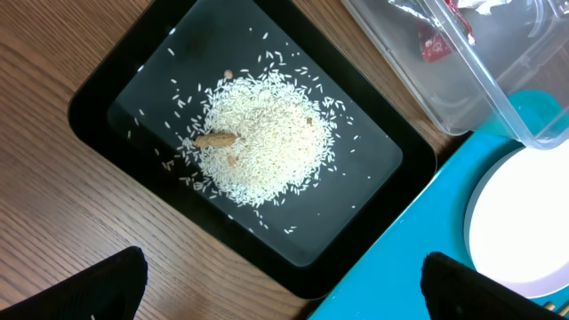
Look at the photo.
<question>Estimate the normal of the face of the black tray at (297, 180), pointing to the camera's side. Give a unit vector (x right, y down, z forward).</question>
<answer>x=0.15, y=0.19, z=-0.97</answer>
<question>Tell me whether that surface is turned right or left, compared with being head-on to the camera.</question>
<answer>right</answer>
